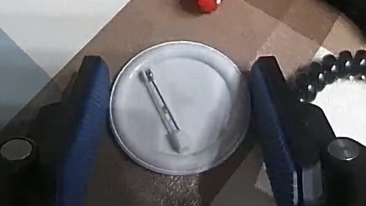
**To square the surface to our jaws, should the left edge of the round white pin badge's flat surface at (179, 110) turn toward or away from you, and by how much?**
turn it 1° toward me

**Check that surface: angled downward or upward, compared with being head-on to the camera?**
up

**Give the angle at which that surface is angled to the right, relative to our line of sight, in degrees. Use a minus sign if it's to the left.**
-1

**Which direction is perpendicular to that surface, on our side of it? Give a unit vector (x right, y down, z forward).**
x=-0.01, y=-0.21, z=-0.98

